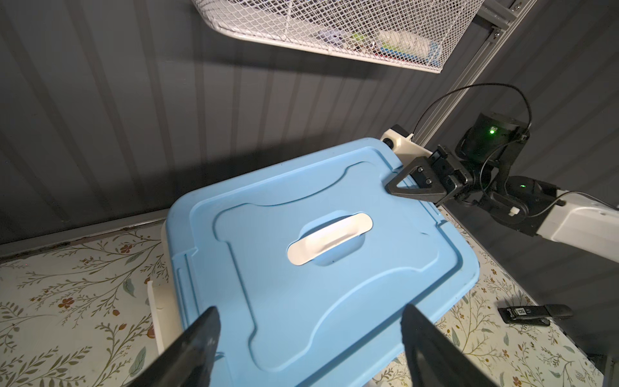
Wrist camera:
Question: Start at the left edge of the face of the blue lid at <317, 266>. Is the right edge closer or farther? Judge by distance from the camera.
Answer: Farther

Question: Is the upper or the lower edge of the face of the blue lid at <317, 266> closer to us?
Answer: The lower edge

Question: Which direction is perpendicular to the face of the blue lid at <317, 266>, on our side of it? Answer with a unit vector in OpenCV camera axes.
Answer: (0.14, -0.53, -0.83)

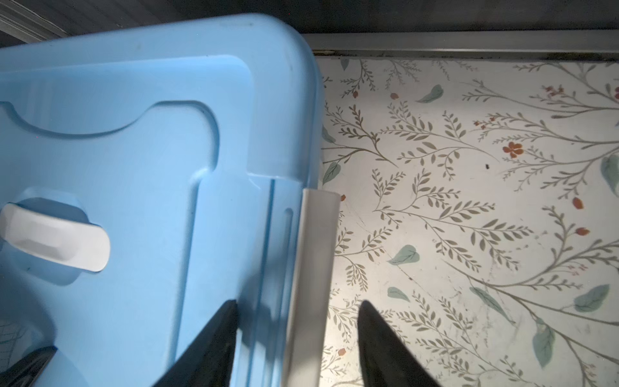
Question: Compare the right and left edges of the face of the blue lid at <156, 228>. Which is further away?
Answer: The left edge

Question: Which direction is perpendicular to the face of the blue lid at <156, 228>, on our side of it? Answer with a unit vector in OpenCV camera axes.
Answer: (-0.25, -0.04, -0.97)

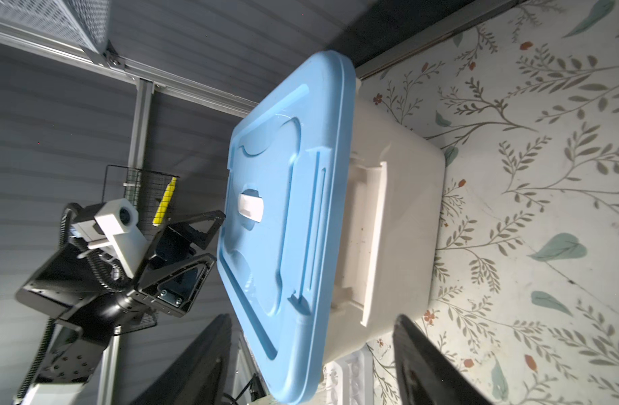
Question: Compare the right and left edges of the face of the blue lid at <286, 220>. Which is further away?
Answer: The left edge

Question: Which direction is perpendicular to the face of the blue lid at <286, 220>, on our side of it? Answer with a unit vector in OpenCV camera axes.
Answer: (-0.85, -0.09, -0.51)

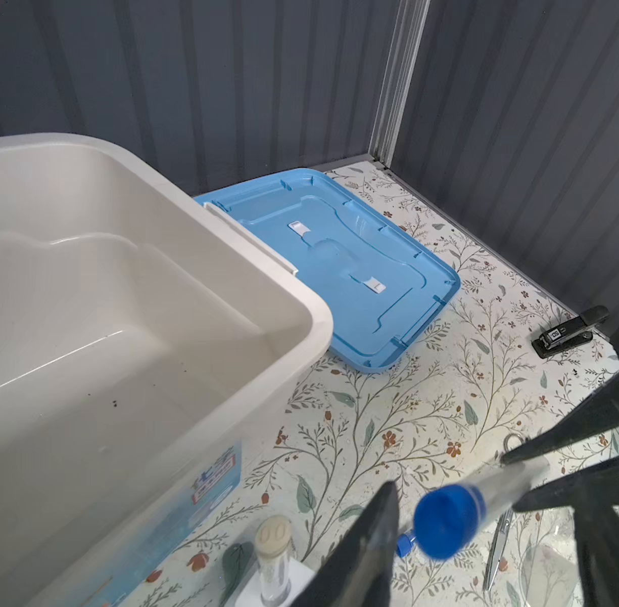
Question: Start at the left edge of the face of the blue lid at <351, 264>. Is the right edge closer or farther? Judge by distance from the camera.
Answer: Farther

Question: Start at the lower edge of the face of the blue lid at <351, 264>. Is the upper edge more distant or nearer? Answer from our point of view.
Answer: More distant

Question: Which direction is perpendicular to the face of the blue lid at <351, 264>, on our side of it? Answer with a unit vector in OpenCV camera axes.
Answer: (0.08, -0.65, -0.76)

